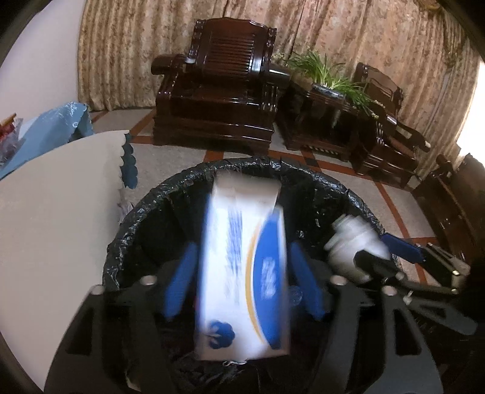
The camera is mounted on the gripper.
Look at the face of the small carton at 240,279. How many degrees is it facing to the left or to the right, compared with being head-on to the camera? right by 9 degrees
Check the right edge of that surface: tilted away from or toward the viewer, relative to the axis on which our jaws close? away
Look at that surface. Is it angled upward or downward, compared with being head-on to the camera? up
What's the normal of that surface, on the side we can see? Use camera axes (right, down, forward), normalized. [0.15, -0.61, -0.78]
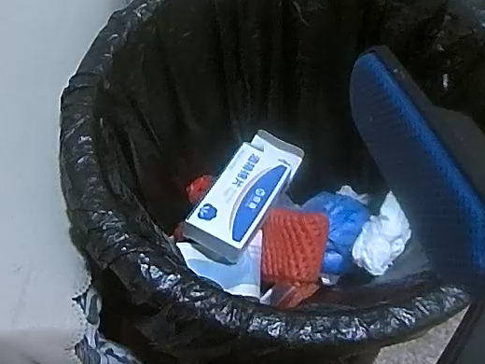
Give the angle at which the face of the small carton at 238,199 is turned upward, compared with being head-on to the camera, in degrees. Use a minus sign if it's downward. 29
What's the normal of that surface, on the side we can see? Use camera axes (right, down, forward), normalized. [0.18, -0.50, -0.85]
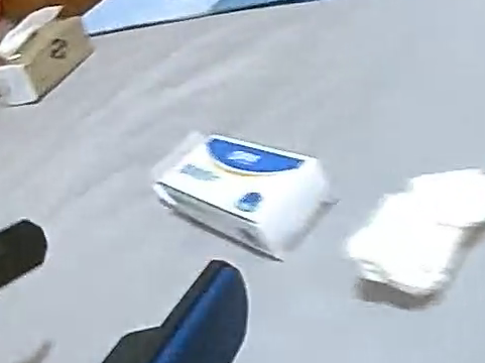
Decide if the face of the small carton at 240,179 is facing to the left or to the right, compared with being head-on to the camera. left
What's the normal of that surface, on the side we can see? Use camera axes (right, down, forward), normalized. [-0.45, -0.72, -0.53]
